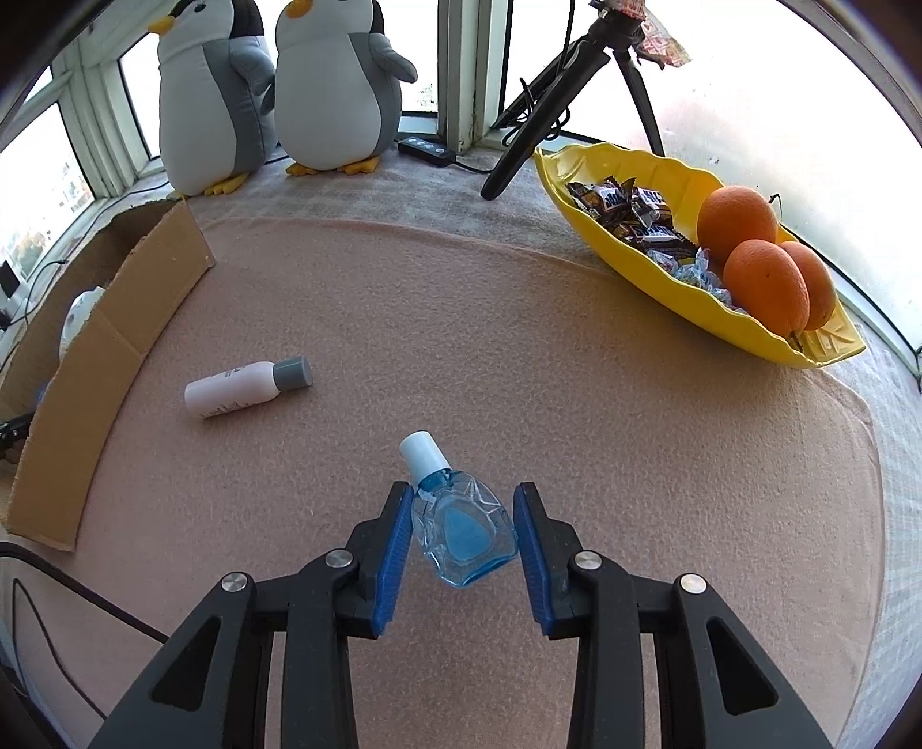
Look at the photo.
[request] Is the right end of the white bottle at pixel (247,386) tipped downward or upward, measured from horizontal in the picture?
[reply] up
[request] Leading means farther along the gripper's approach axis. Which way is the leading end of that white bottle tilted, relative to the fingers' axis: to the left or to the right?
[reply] right
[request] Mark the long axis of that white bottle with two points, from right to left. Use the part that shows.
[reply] (310,369) and (185,405)
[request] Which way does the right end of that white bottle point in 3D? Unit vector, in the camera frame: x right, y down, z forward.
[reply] (0.95, -0.22, 0.24)
